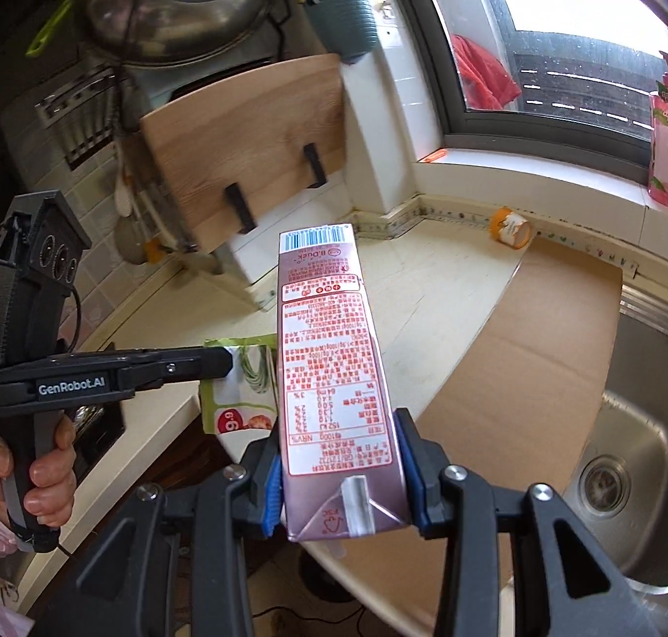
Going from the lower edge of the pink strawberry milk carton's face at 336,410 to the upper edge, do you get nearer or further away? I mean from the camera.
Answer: further away
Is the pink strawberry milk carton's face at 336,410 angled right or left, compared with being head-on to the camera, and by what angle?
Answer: 5 degrees left
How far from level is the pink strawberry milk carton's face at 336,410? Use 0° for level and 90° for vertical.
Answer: 20 degrees
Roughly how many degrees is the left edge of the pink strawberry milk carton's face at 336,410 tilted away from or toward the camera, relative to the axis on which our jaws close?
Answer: 4 degrees away from the camera
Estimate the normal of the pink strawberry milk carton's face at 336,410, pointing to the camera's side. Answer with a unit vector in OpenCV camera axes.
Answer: (-0.09, -0.56, -0.82)
